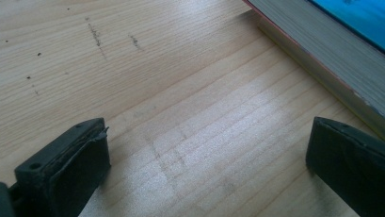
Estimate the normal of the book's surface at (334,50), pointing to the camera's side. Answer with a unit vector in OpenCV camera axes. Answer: x=-0.84, y=0.44, z=-0.30
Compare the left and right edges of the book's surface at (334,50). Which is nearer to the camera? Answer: right
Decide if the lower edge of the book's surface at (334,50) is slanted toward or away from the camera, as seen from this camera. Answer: away
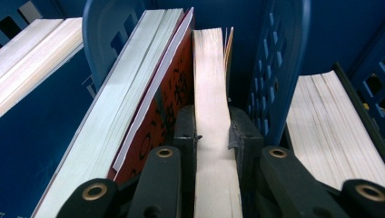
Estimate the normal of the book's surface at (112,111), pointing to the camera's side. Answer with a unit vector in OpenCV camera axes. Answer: x=-0.08, y=-0.60, z=-0.79
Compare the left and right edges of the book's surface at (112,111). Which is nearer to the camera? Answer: right
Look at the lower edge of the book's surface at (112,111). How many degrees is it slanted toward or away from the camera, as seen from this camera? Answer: 40° toward
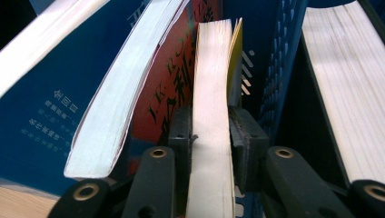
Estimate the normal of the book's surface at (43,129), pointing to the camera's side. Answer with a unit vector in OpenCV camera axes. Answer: x=0.92, y=0.09, z=-0.38
